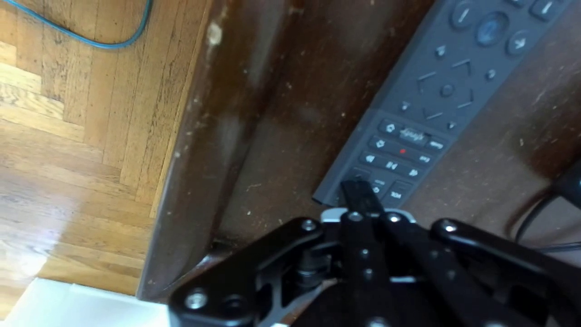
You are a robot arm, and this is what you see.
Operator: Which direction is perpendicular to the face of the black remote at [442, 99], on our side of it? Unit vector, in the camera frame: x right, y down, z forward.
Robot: x=0.00, y=0.59, z=-0.81
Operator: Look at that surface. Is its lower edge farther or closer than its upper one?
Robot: Farther
